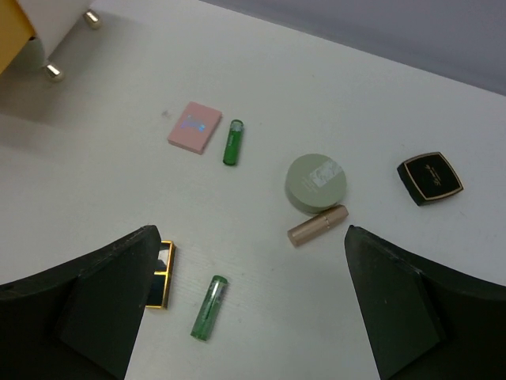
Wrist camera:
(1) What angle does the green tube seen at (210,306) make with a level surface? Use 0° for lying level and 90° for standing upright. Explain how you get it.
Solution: Ends: upper (221,276); lower (199,339)
Axis, lower to upper (right, down, forward): (0.30, -0.87, 0.38)
Up: (0.04, -0.42, -0.91)
Result: 2°.
